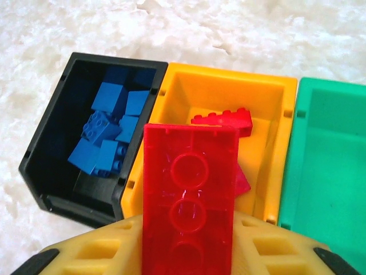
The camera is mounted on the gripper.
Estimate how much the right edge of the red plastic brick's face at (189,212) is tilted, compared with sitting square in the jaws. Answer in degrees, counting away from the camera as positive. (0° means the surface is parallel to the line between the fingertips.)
-4

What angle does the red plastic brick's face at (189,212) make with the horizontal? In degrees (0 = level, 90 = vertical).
23 deg

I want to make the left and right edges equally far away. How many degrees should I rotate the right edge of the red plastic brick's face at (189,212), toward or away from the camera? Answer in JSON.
{"turn": "away", "degrees": 2}

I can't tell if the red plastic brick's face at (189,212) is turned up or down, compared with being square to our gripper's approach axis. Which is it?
up

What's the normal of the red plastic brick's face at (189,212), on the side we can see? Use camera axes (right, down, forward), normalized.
[-0.06, 0.04, -1.00]

